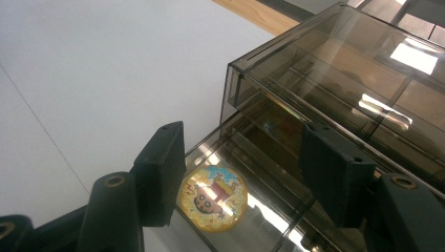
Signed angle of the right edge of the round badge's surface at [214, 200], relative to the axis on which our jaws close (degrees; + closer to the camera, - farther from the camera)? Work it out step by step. Normal (right, down, forward): (0.09, -0.54, -0.84)
Line between the fingertips: (1.00, 0.01, 0.01)
Result: -5
